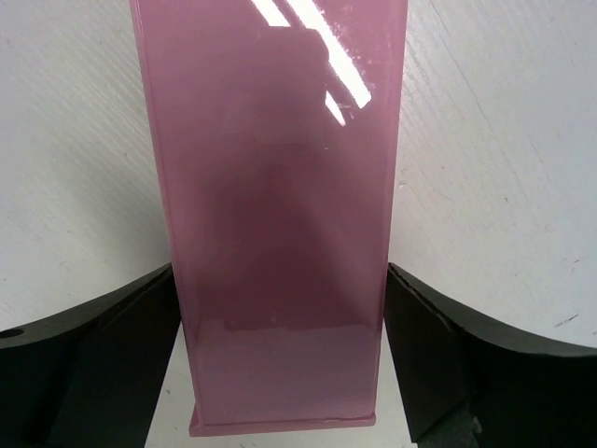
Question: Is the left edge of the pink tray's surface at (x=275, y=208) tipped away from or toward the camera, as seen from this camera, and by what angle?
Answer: 2 degrees toward the camera

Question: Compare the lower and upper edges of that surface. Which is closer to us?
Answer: the upper edge

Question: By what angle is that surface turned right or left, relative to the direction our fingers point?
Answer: 6 degrees right

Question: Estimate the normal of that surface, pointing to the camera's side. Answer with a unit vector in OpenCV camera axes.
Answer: x=0.08, y=0.36, z=-0.93

